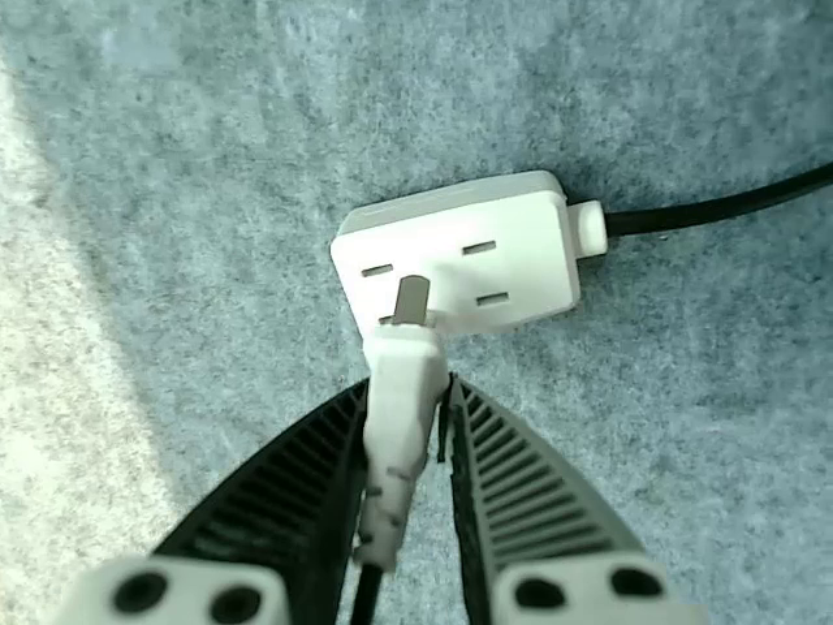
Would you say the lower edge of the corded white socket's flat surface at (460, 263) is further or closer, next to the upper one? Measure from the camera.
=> further
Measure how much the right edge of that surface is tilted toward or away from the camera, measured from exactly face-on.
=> toward by 4°
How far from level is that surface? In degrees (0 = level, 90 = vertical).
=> 2°
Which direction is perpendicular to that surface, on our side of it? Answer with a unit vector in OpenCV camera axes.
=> (-0.13, 0.42, -0.90)
